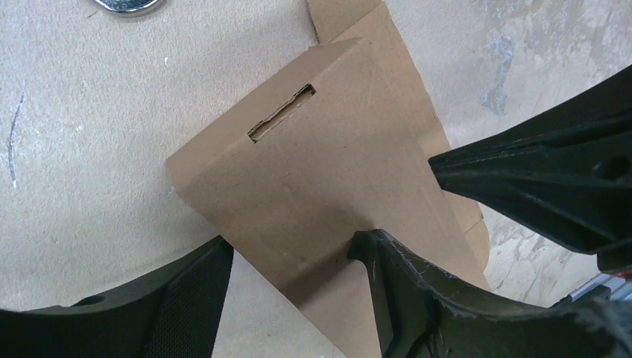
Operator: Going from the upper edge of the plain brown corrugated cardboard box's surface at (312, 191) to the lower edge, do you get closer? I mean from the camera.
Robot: no
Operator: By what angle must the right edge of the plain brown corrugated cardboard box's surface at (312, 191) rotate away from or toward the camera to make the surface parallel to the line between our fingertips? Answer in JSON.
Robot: {"turn": "toward", "degrees": 25}
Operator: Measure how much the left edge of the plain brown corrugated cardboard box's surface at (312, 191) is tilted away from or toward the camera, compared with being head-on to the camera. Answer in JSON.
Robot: {"direction": "toward", "degrees": 25}
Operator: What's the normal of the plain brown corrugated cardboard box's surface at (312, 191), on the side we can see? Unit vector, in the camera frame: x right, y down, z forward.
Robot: (0.41, 0.25, -0.88)
